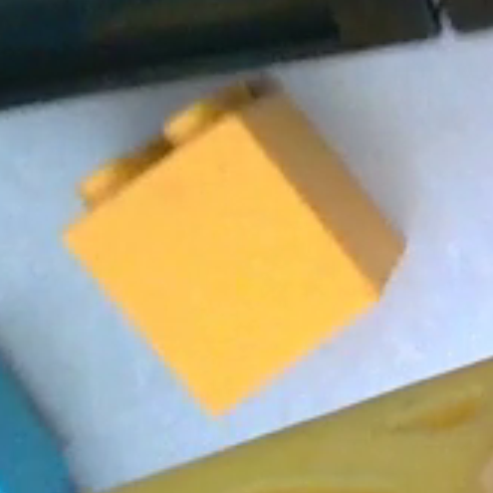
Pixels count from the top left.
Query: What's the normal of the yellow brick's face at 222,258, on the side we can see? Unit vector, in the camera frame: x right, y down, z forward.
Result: (-0.24, 0.24, -0.94)
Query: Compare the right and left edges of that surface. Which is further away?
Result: left
